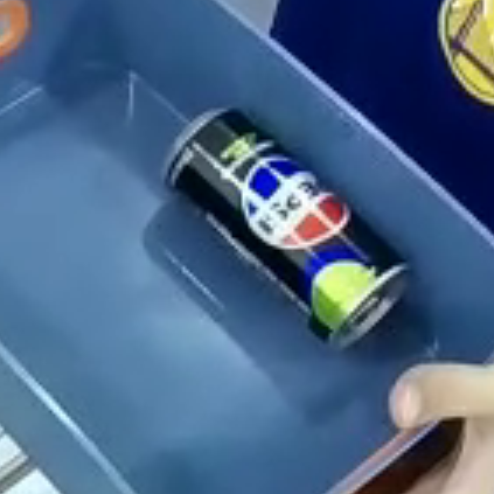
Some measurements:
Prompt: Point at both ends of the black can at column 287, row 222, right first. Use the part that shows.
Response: column 382, row 318 and column 188, row 129

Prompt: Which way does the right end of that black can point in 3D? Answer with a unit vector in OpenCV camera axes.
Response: (0.69, 0.68, -0.27)

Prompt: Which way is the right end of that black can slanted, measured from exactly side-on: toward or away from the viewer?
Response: Toward.

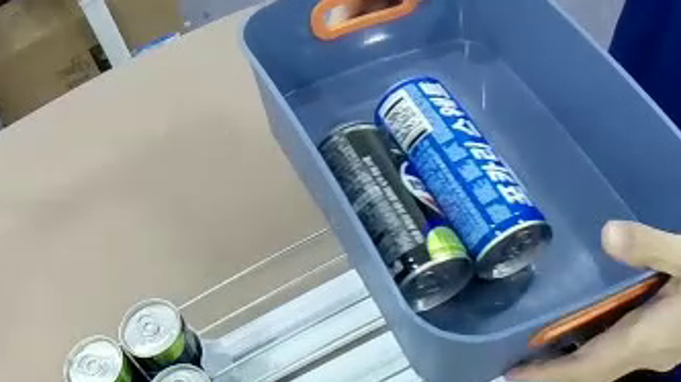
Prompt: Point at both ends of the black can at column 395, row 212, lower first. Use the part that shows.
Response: column 449, row 299 and column 339, row 127

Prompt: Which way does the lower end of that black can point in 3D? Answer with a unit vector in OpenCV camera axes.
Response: (0.41, 0.69, -0.60)

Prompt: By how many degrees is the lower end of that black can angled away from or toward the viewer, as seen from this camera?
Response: 34° toward.

